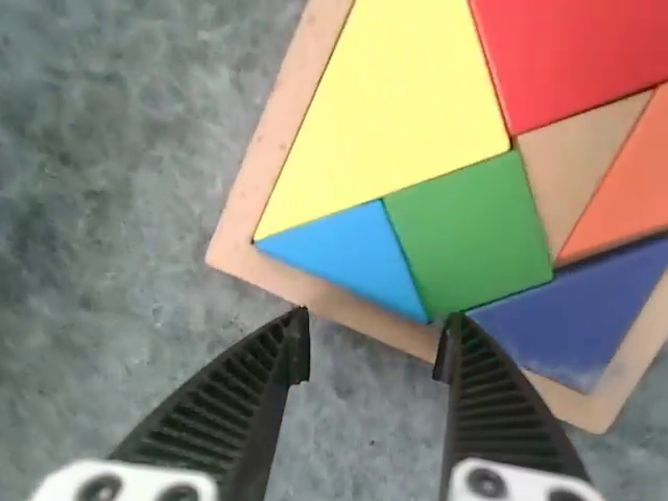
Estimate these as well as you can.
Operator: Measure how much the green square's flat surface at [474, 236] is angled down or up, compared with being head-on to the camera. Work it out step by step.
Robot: Normal (right, down, forward): x=-0.02, y=0.20, z=-0.98
Result: 10° down.
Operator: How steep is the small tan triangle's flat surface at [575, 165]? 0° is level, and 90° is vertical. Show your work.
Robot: Normal (right, down, forward): x=0.00, y=0.19, z=-0.98
Up: x=0.00, y=0.20, z=-0.98
Result: 1°.
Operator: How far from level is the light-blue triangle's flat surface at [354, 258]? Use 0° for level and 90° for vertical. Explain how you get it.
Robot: Normal (right, down, forward): x=-0.02, y=0.19, z=-0.98
Up: x=0.00, y=0.20, z=-0.98
Result: 1°.
